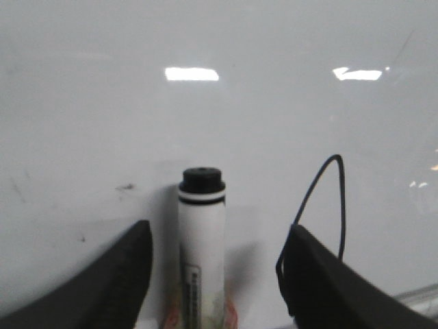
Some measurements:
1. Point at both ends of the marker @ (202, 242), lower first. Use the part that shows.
(203, 328) and (202, 167)
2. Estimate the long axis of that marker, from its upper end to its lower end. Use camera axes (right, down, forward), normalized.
x=0.00, y=0.98, z=0.20
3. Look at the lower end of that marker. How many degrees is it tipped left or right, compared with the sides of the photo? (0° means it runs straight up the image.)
0°.
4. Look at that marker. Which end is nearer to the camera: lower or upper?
The upper end.
